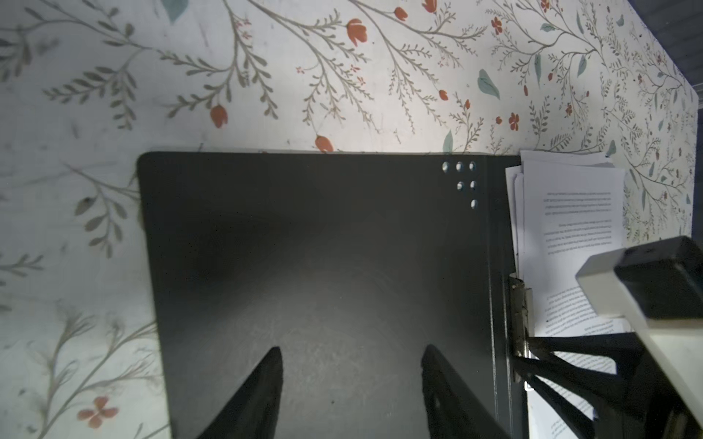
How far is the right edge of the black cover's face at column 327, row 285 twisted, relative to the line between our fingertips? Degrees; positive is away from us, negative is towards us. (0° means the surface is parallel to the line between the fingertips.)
25
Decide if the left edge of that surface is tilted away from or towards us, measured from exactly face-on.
towards
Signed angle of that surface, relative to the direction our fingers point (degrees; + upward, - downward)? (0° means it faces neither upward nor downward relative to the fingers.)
26
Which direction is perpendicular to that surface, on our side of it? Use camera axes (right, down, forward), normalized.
(0.44, 0.01, -0.90)
